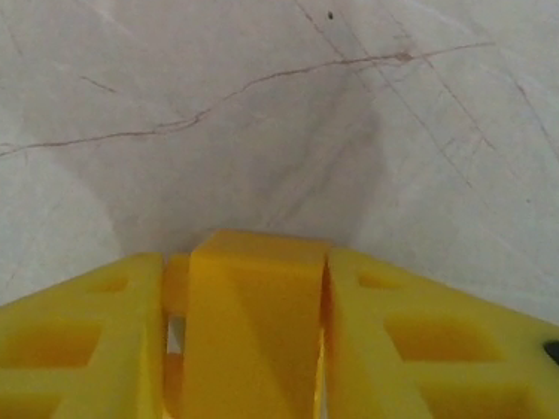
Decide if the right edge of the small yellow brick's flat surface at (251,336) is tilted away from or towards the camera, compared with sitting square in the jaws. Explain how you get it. Normal (right, down, forward): (-0.11, 0.27, -0.96)
Line between the fingertips: (1.00, -0.02, 0.06)
Result: towards
